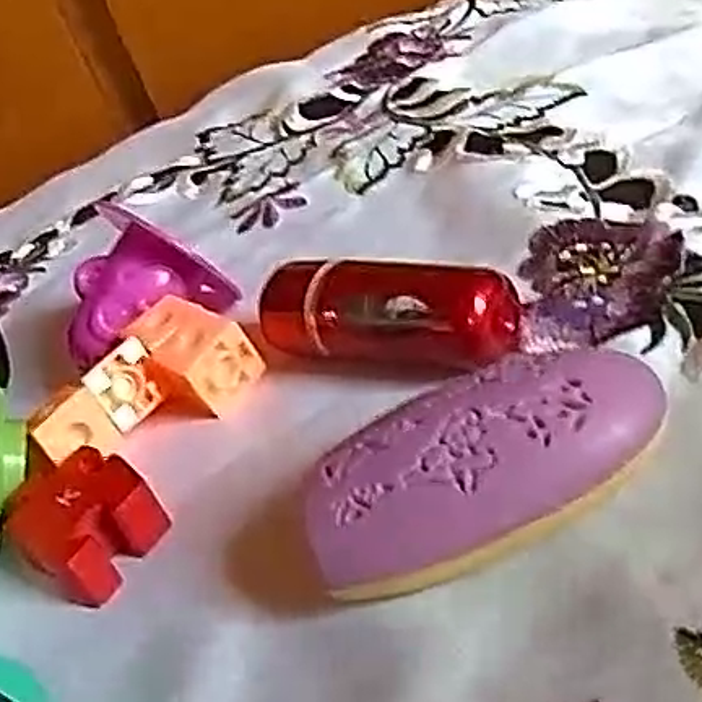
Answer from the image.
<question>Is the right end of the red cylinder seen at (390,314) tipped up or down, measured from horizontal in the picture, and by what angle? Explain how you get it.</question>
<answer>Ends: right (522,320); left (259,313)
Result: Down by 2 degrees.</answer>
